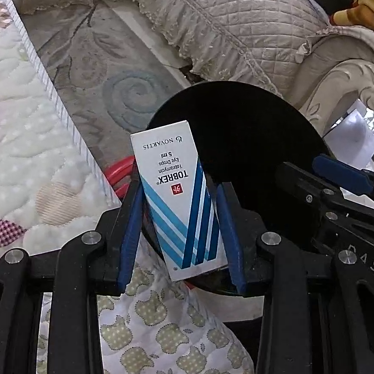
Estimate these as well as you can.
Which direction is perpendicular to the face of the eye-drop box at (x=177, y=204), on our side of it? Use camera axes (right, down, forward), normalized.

(0.10, -0.07, -0.99)

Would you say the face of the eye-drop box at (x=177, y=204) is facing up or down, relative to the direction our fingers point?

up

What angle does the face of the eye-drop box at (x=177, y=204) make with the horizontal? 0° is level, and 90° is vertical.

18 deg

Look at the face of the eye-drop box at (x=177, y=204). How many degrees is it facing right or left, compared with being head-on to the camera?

right by 4 deg

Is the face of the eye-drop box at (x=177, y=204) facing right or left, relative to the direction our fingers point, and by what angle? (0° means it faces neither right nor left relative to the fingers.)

right by 4 deg

